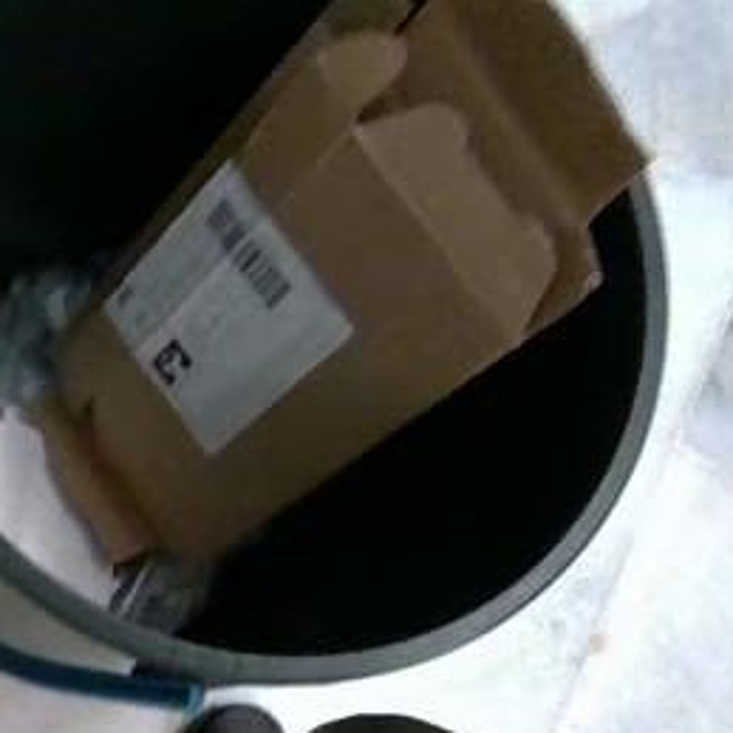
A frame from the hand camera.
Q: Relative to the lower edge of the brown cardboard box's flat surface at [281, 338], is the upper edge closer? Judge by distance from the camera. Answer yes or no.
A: yes
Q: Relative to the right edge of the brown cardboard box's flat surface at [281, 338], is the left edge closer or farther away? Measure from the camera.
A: farther away
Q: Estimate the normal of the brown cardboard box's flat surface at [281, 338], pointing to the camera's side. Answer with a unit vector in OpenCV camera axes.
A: x=-0.49, y=0.26, z=-0.83
